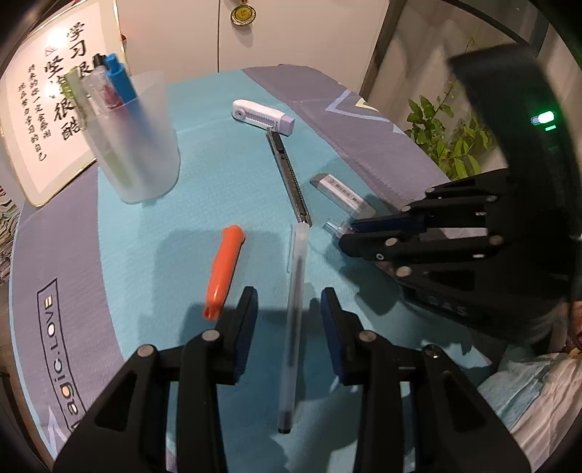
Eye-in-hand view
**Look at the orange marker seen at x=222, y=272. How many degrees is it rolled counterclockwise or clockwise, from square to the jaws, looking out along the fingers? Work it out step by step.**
Ends: upper x=237, y=225; lower x=209, y=319
Axis, lower to upper (right, down, forward): x=0.17, y=-0.86, z=0.48
Fingers: x=-0.01, y=-0.26, z=0.97
Result: 13° clockwise

